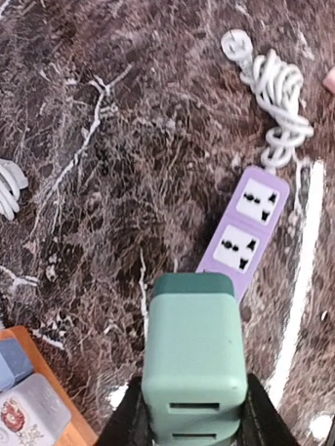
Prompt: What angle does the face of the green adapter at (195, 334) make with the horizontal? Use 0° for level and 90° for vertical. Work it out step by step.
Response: Normal (right, down, forward): (-0.04, -0.85, -0.52)
Up: (-0.05, -0.16, -0.99)
Result: 49°

